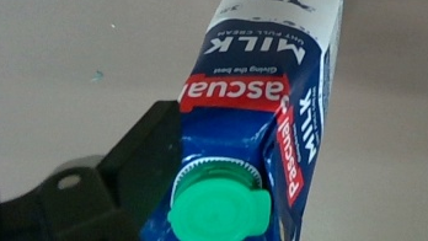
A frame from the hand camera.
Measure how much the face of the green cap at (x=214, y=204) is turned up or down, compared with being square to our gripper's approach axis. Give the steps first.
Normal (right, down, forward): (-0.17, 0.50, -0.85)
Fingers: (0.26, -0.41, 0.88)
Result: Down by 6°.
